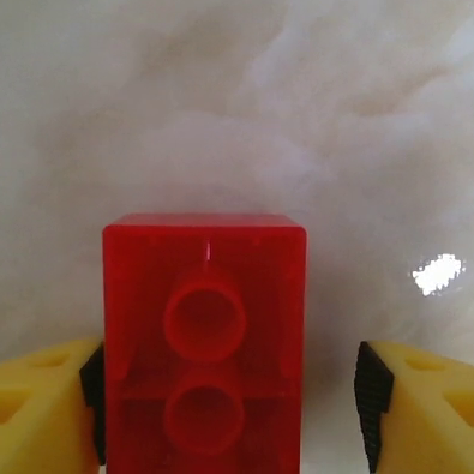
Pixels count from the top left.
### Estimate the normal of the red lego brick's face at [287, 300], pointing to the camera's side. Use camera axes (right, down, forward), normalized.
(-0.02, 0.20, -0.98)

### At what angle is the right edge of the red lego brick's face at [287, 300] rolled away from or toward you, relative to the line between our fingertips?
1 deg toward me

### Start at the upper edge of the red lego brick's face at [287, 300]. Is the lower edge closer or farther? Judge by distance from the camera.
farther

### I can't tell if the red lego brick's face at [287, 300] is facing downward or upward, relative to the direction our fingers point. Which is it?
upward

